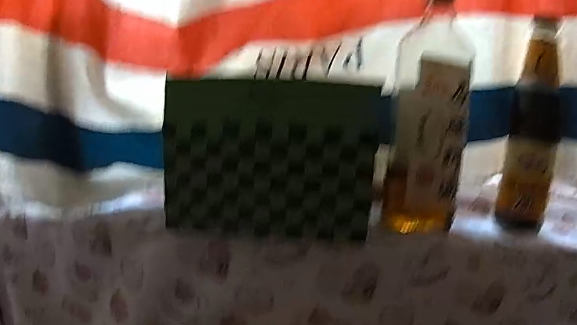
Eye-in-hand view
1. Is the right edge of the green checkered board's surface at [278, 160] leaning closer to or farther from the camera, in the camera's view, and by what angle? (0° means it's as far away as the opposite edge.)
8° closer.
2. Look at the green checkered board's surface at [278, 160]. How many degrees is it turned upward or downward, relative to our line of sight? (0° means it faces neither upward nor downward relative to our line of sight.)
9° down.
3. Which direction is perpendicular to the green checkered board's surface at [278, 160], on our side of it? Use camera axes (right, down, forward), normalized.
(-0.11, 0.17, -0.98)
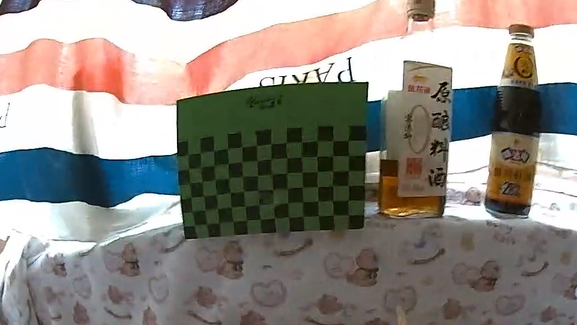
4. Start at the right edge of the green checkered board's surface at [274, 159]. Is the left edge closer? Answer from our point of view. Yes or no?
No.
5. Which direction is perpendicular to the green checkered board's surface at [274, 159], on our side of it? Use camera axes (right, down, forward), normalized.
(-0.14, 0.08, -0.99)
